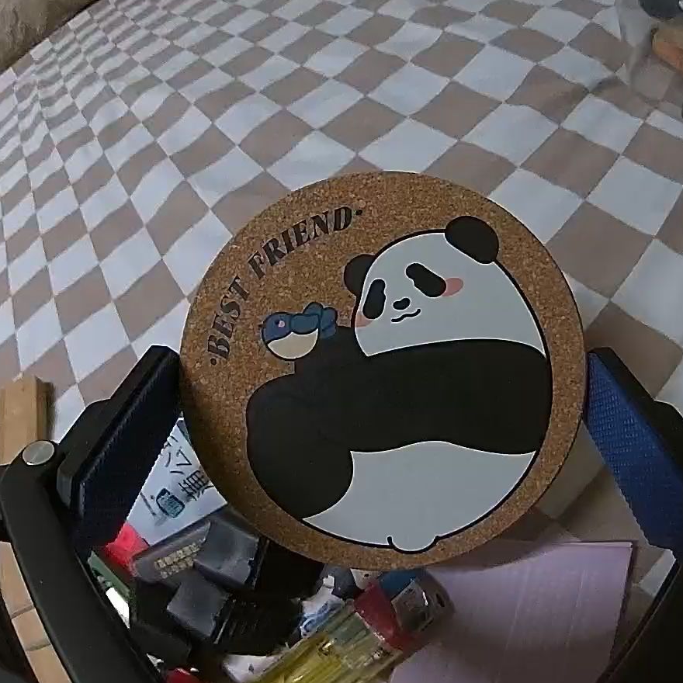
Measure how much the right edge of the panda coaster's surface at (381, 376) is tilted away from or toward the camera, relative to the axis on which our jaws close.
3° toward
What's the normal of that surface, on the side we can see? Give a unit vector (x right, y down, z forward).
(-0.13, 0.01, -0.99)
